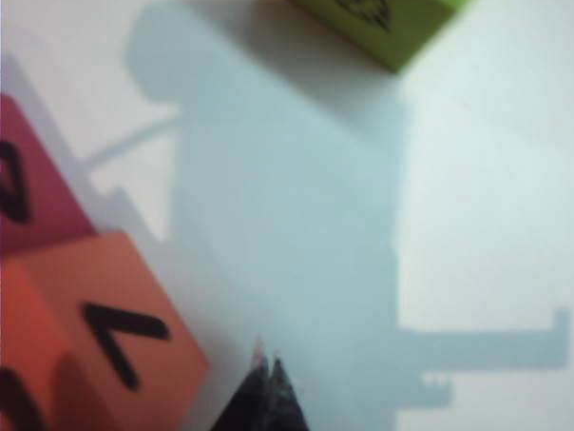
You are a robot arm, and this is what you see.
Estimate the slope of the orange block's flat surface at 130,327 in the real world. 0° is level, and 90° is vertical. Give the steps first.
Normal (right, down, forward): (0.83, -0.56, -0.09)
Up: (-0.03, 0.06, -1.00)
Result: 89 degrees
